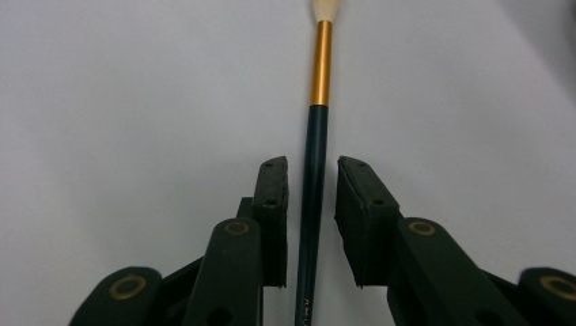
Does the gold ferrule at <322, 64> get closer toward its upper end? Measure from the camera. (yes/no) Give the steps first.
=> Ends: upper <325, 21>; lower <319, 104>
Axis, lower to upper (right, down, forward): (0.08, -0.99, 0.13)
Result: no
